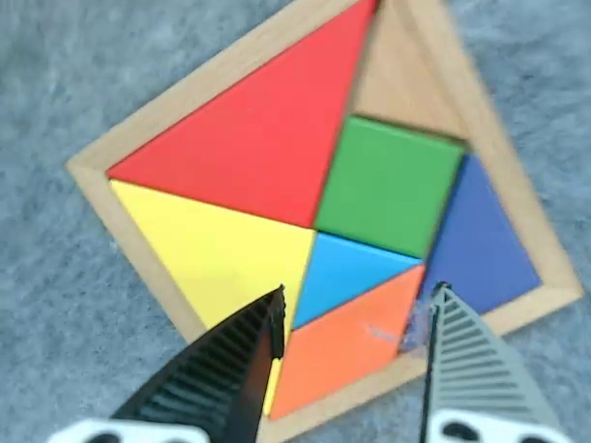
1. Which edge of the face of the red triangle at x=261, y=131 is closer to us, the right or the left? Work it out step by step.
Normal (right, down, forward): x=-0.15, y=0.17, z=-0.97
Result: The right edge.
